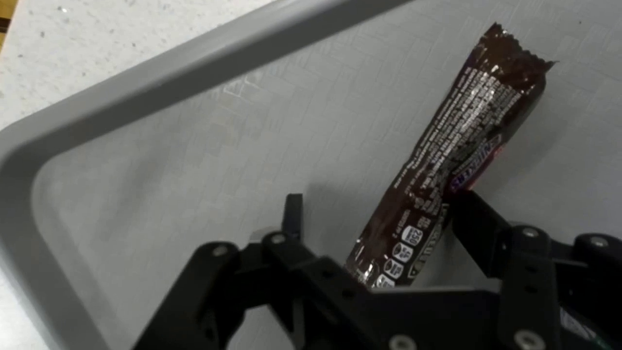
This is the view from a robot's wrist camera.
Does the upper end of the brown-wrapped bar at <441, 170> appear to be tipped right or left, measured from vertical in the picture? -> Right.
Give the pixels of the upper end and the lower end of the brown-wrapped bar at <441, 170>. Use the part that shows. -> <526, 36> and <368, 286>
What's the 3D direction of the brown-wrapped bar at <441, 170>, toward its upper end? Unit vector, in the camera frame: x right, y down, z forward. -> (0.45, -0.85, -0.26)
